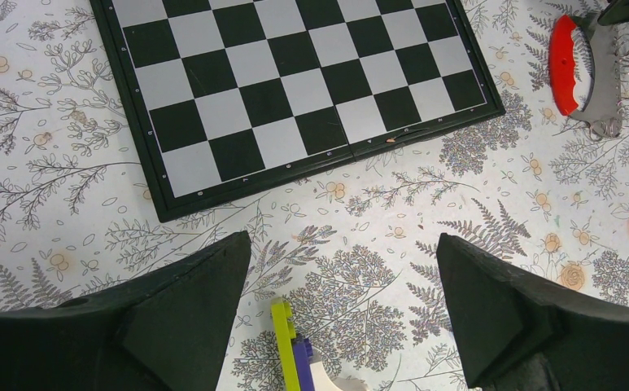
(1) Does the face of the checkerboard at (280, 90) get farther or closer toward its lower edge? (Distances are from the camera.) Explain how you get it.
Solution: Normal (right, down, forward): x=0.11, y=-0.15, z=-0.98
Result: closer
